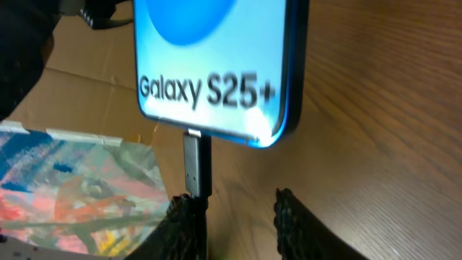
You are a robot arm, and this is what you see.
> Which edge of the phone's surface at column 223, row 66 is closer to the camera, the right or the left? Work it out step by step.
Normal (right, down, forward): x=-0.67, y=0.10, z=-0.74
Result: the right edge
